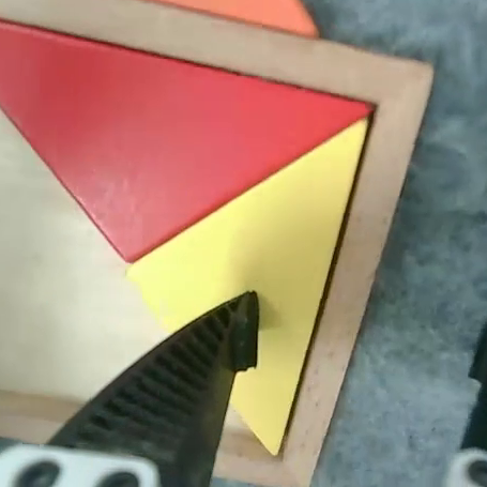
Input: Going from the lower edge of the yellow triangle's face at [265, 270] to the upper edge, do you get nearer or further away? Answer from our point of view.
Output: Nearer
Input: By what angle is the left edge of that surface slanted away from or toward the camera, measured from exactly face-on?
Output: 5° away from the camera
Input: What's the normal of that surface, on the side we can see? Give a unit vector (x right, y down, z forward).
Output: x=-0.13, y=0.35, z=-0.93
